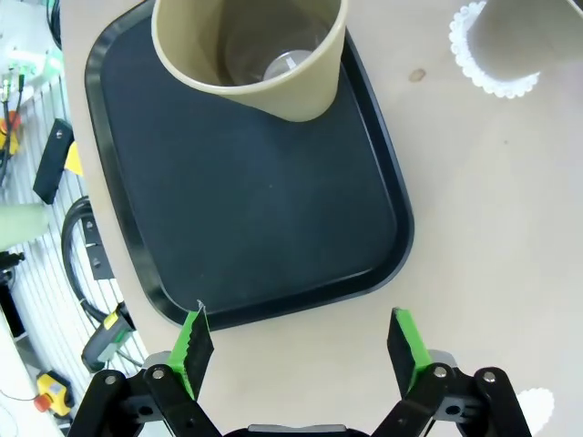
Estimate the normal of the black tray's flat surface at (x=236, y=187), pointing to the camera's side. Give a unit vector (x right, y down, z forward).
x=-0.17, y=0.14, z=-0.98
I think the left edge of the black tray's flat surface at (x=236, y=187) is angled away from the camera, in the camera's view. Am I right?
yes
